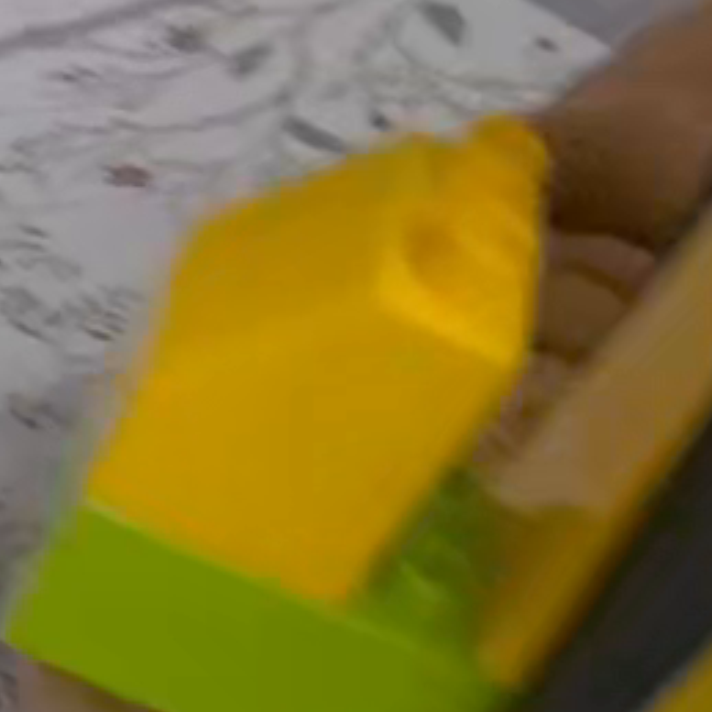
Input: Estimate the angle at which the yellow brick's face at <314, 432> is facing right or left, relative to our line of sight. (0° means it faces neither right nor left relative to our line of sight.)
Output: left by 8 deg
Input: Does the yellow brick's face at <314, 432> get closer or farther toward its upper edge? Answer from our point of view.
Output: closer
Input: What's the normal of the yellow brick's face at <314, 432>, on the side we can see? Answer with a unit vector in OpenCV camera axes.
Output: [-0.12, 0.45, -0.89]
